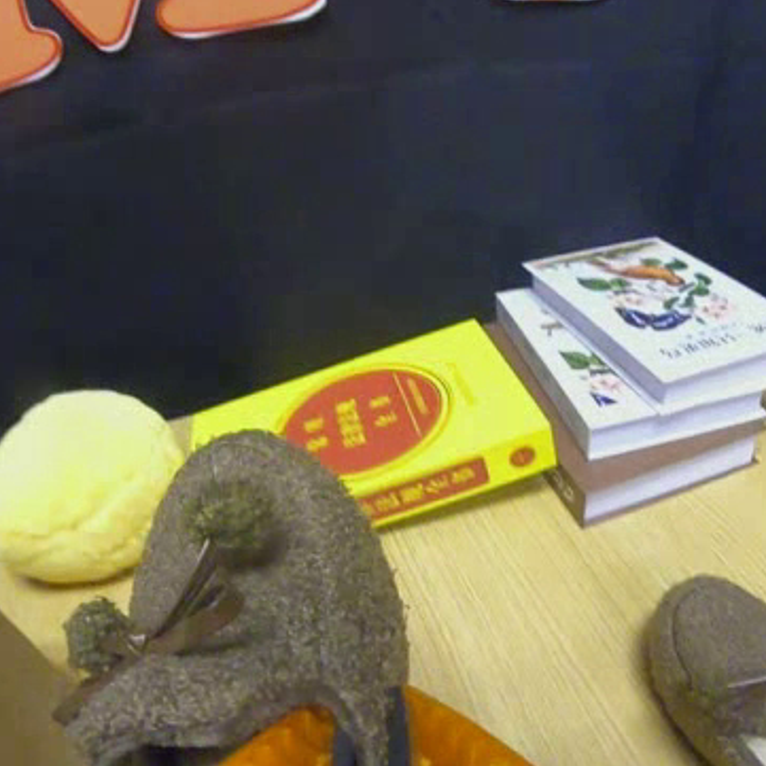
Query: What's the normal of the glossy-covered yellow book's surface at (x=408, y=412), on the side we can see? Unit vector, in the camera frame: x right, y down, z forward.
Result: [-0.27, -0.77, -0.57]
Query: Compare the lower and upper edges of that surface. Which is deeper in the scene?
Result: upper
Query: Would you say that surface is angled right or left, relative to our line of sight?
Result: left
